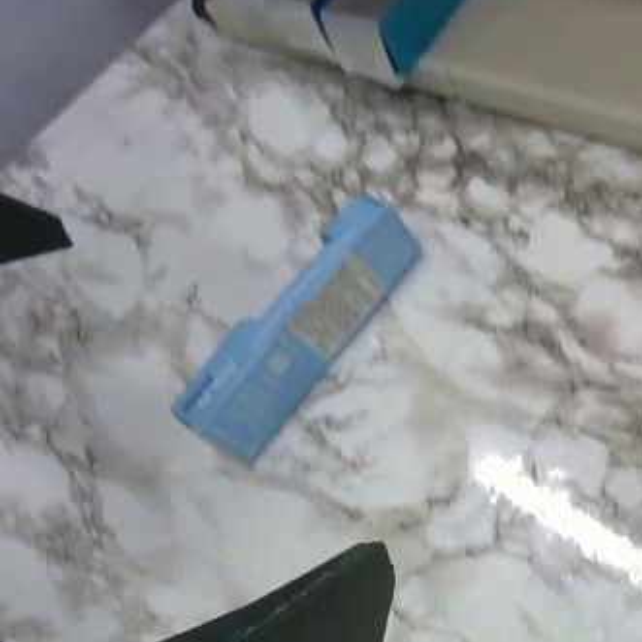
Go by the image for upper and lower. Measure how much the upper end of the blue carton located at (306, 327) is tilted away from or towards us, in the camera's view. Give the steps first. Ends: upper (400, 219); lower (207, 441)
Axis, lower to upper (right, down, forward): (0.64, -0.77, 0.09)
Result: 4 deg away from us.
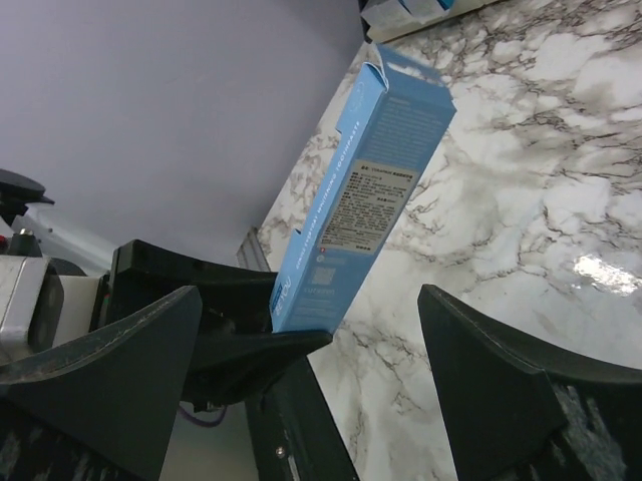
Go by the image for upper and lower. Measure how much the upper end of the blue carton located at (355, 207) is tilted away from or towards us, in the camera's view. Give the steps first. Ends: upper (426, 66); lower (289, 338)
Axis, lower to upper (right, down, forward): (0.35, -0.75, -0.56)
Result: 32 deg towards us.
